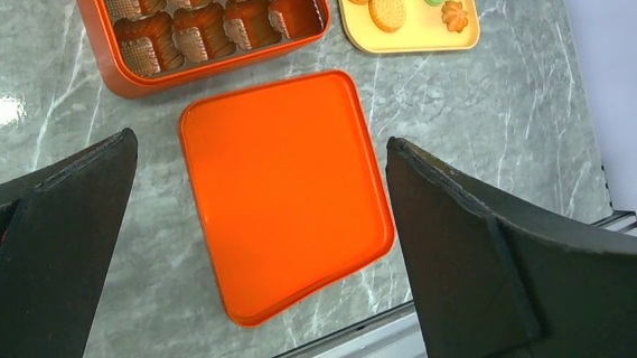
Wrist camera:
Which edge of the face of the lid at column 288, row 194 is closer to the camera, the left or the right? left
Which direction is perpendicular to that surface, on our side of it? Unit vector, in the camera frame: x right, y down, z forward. (0.57, -0.01, -0.82)
